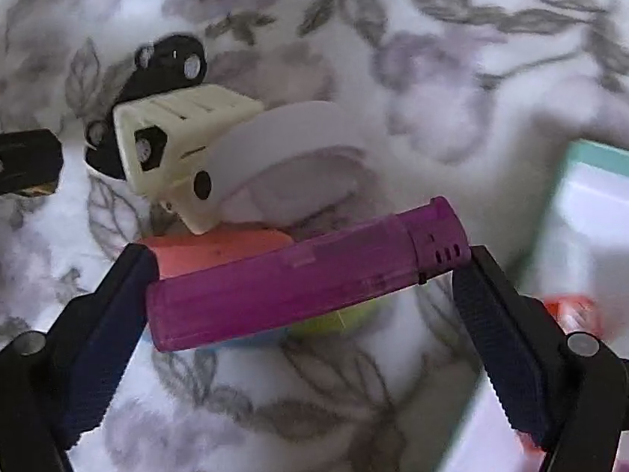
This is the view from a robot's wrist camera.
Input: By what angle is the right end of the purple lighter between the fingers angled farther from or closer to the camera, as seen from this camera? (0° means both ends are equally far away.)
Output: 3° closer to the camera.
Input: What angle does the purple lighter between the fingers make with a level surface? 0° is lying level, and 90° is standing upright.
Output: 7°.
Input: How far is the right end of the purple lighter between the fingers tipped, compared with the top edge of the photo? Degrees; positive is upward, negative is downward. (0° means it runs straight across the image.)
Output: 18
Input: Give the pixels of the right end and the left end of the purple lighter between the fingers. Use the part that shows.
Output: (x=461, y=222) and (x=148, y=326)
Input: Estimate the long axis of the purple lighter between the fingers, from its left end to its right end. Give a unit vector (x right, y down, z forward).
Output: [0.95, -0.33, 0.00]
